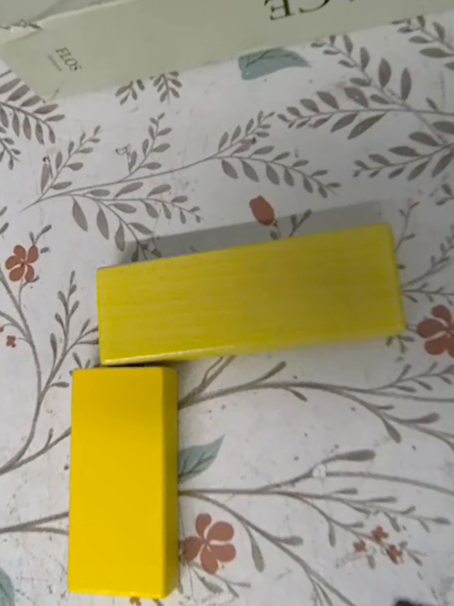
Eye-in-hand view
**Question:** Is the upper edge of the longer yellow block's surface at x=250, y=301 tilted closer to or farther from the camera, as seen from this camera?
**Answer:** Farther from the camera.

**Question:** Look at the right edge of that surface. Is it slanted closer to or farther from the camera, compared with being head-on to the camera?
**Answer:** Closer to the camera.

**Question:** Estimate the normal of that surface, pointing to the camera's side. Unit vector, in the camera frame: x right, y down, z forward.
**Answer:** (-0.20, -0.15, -0.97)

